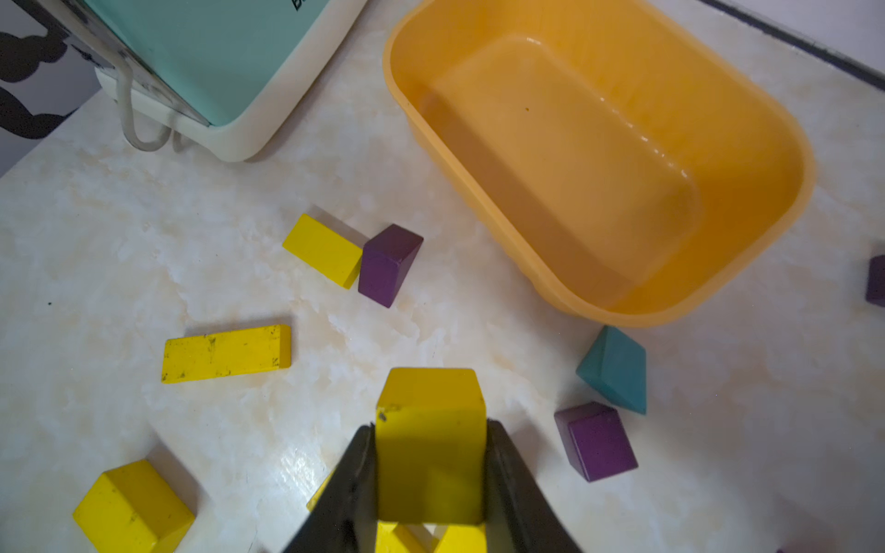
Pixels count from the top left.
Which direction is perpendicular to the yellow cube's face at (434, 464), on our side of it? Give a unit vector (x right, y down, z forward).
(0.03, 0.03, -1.00)

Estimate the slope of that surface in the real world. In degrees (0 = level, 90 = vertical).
16 degrees

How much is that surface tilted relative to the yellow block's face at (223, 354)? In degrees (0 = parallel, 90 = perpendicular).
15 degrees

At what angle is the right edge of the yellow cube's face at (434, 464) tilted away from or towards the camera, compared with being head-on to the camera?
away by 1 degree

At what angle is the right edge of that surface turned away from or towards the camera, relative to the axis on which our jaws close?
0 degrees

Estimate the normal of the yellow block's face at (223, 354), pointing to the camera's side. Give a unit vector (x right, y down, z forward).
(-0.06, -0.22, -0.97)

